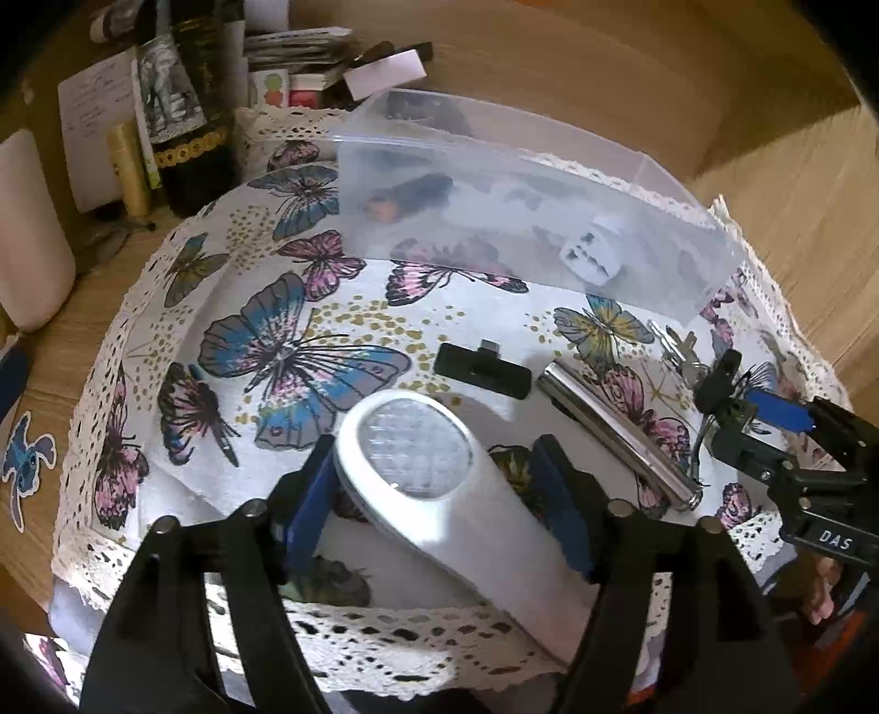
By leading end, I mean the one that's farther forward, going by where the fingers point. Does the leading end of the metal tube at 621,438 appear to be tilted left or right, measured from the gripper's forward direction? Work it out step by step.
Ends: left 542,371; right 696,506
Axis, right to left (right, down, forward): (-0.72, -0.62, 0.31)
Fingers: (-0.01, -0.27, 0.96)
Result: Left

